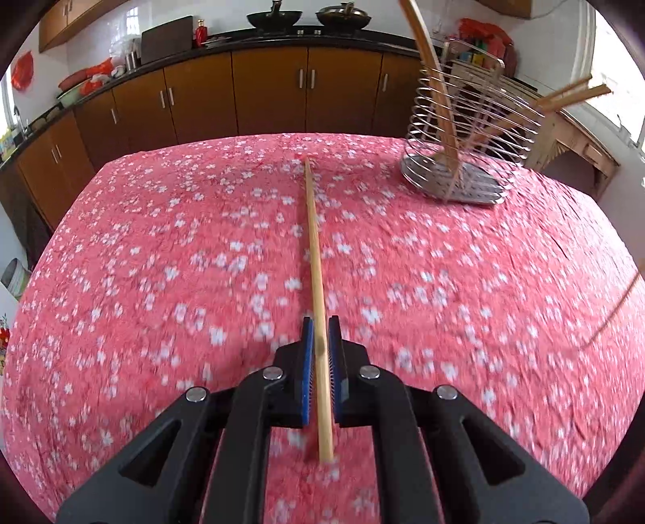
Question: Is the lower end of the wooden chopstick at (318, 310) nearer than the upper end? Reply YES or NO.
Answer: YES

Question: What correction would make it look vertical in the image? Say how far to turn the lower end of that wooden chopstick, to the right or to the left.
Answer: Turn it left by 4°.

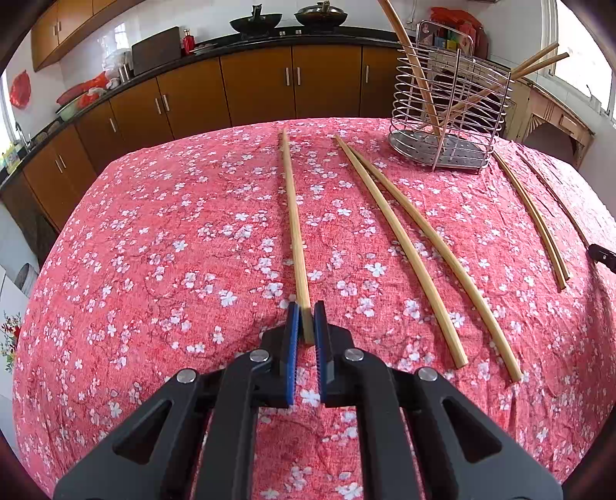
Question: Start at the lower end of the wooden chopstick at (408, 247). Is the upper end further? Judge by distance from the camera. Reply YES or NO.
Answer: YES

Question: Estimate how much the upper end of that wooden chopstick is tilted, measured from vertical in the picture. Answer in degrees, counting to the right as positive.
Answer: -29

